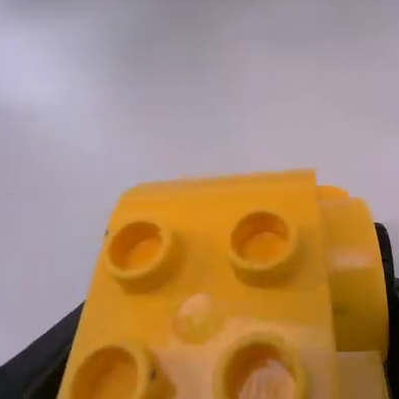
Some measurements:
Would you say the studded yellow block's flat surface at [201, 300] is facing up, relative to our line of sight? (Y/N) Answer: Y
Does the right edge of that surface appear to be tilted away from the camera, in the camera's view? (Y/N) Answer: N
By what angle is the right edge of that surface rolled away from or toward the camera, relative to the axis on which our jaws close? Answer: 7 deg toward the camera
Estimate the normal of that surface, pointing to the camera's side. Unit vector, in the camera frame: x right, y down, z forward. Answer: (-0.25, -0.50, -0.83)
